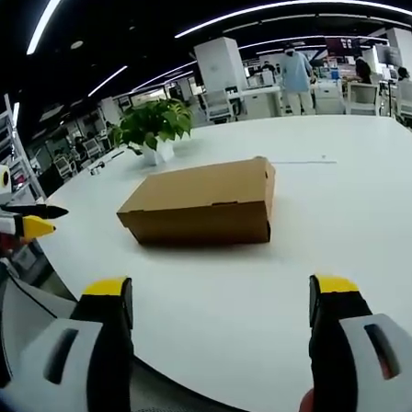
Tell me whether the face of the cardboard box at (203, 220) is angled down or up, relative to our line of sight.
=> down
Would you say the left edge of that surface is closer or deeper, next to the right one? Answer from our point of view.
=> deeper
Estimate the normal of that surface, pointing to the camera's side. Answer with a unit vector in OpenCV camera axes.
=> [-0.25, 0.64, -0.73]
